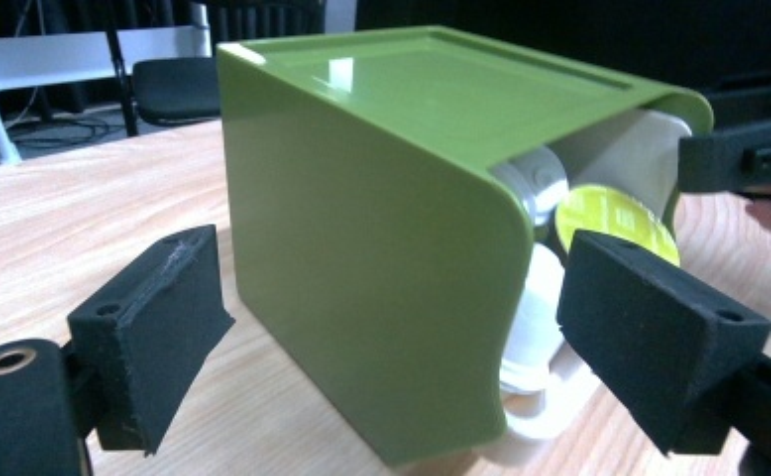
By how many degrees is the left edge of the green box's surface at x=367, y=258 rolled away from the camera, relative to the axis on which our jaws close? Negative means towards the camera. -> 45
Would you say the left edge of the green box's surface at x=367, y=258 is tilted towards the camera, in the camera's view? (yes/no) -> No.
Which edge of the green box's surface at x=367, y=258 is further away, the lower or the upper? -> The lower edge.
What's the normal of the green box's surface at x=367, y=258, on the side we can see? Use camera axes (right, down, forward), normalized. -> (-0.65, 0.34, -0.68)
